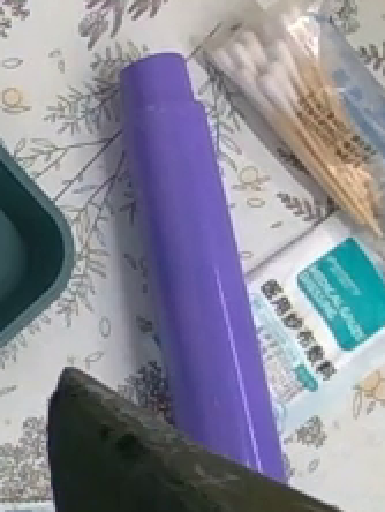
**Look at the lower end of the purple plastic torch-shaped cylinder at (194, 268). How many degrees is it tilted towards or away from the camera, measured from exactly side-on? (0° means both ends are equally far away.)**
7 degrees towards the camera

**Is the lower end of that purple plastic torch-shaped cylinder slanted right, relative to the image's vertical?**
yep

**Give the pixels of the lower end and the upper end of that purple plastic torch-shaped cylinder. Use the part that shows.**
(239, 486) and (150, 55)

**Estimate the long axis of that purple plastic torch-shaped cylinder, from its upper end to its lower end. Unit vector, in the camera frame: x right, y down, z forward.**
[0.19, 0.97, -0.12]

